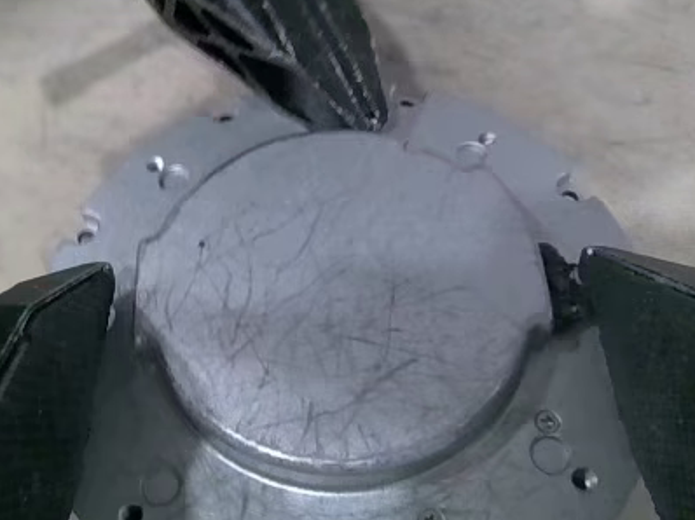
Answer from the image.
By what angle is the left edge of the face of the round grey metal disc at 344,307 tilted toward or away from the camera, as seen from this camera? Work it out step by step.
Normal (right, down, forward): x=0.02, y=-0.49, z=-0.87
Result: Toward by 1 deg.

